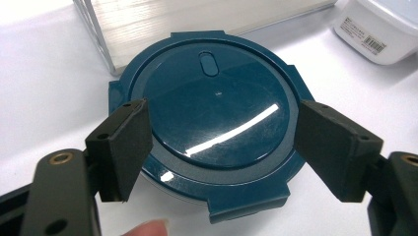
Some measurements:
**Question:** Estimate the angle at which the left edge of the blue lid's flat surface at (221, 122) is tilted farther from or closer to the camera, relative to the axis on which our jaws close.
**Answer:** 7 deg closer.

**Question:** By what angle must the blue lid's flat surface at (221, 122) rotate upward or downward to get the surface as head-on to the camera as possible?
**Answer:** Turn it 29 deg down.

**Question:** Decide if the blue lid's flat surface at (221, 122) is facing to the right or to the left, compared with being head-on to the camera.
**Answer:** Right.

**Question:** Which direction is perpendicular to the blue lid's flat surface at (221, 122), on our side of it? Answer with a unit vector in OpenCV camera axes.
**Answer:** [0.13, -0.50, -0.86]

